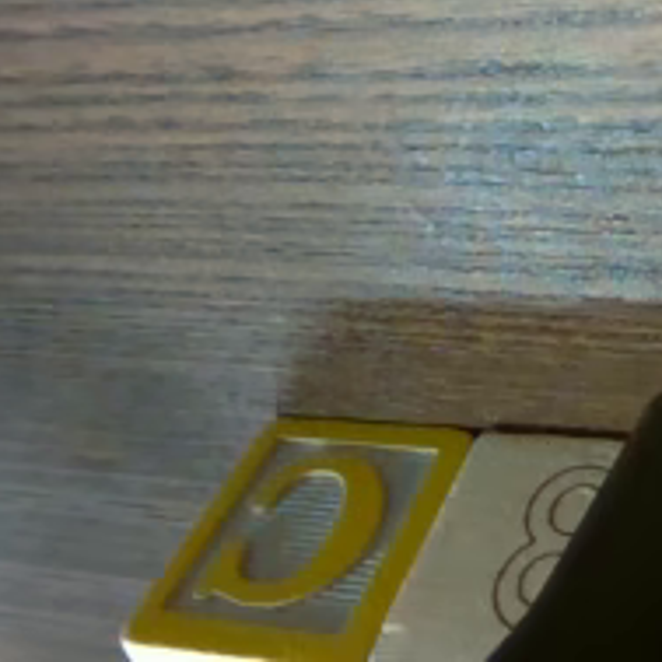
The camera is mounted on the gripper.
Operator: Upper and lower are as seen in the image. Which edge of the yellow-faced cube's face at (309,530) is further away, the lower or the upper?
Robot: upper
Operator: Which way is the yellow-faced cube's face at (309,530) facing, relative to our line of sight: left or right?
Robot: left
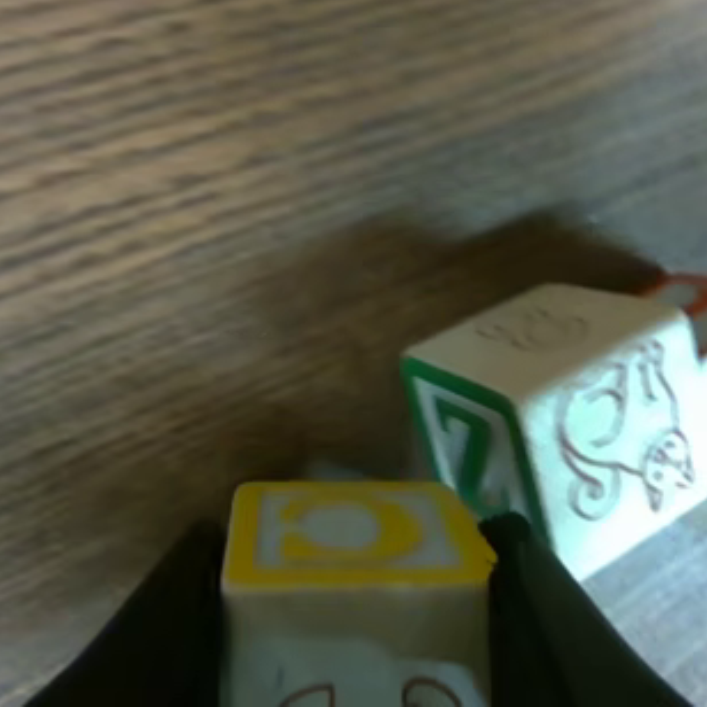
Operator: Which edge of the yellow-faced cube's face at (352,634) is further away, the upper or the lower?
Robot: lower
